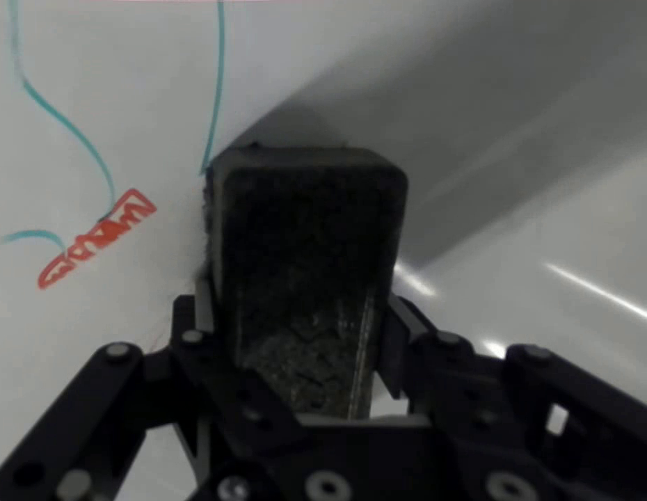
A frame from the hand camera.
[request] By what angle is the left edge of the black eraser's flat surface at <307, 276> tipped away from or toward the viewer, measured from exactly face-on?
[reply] toward the viewer by 17 degrees
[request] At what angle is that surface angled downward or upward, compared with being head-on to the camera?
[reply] downward by 22 degrees
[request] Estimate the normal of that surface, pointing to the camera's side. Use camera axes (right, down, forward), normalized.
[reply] (0.30, 0.31, -0.90)
